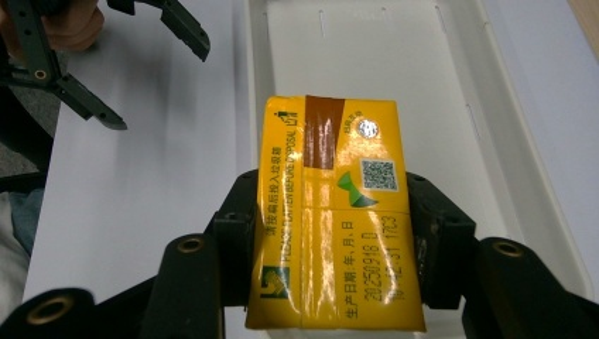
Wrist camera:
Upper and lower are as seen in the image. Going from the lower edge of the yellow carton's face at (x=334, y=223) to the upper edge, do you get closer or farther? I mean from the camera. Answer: Farther.
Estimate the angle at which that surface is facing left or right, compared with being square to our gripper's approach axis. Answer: 1 degree right.
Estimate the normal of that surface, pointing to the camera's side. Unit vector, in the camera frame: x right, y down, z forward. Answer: [0.02, -0.35, -0.94]
